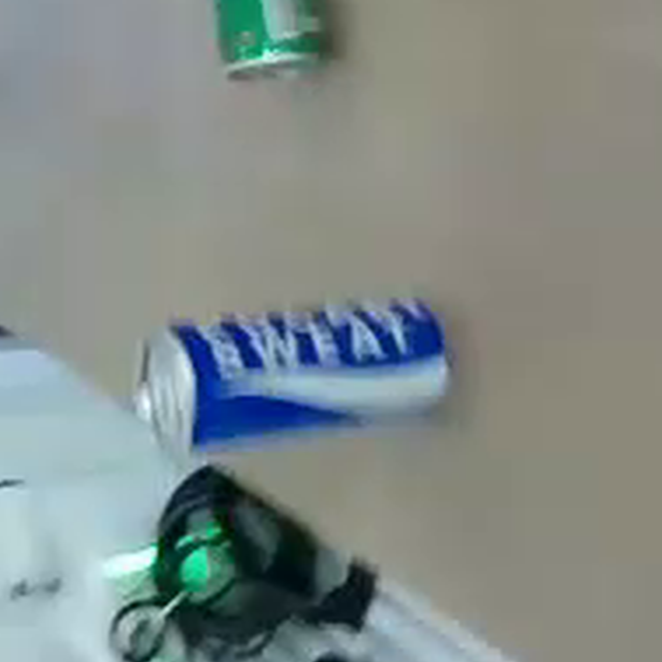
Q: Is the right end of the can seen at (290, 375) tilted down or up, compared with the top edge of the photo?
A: Up.
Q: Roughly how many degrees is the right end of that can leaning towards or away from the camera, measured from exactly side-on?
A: 26 deg away.
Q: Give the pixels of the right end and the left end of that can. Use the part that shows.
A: (446, 348) and (133, 401)
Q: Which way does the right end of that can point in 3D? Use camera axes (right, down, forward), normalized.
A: [0.87, -0.14, 0.47]
